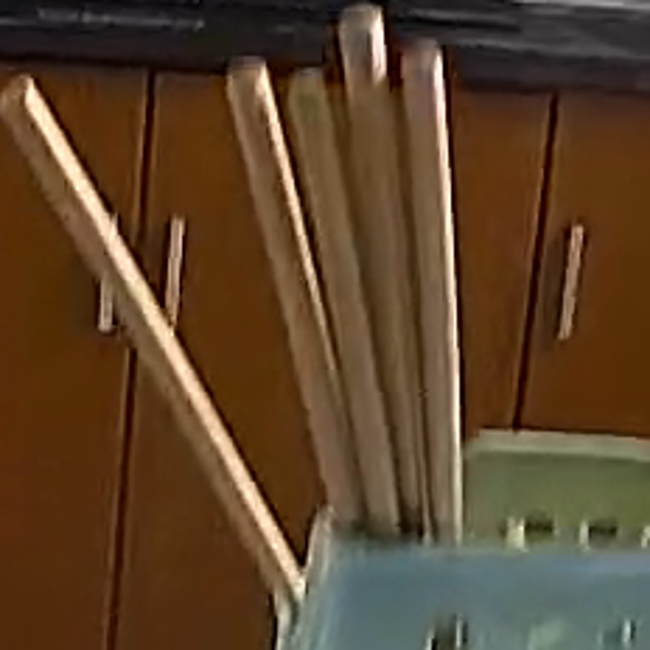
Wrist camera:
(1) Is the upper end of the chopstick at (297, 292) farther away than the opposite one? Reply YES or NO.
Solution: NO
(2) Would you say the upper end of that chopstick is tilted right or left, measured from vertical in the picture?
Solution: Left.
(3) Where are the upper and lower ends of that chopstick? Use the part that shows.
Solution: (243, 60) and (347, 525)
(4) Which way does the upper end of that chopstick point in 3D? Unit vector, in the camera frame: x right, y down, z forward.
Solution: (-0.16, -0.75, -0.65)
